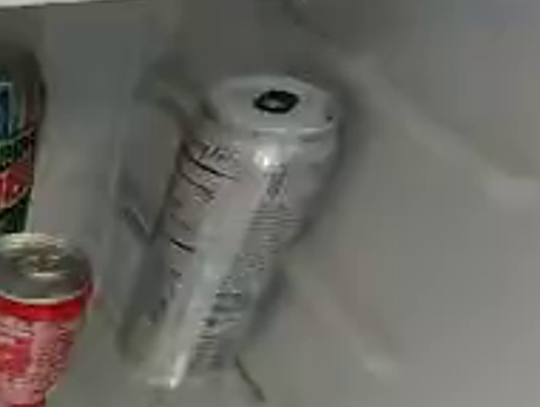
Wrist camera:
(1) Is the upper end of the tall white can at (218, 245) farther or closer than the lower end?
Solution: closer
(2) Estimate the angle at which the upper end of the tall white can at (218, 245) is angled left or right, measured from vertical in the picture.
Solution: 22 degrees right
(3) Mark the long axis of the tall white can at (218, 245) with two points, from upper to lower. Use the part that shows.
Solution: (286, 74) and (161, 389)
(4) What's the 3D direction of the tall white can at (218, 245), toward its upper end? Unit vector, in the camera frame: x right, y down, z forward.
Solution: [0.28, -0.85, -0.43]
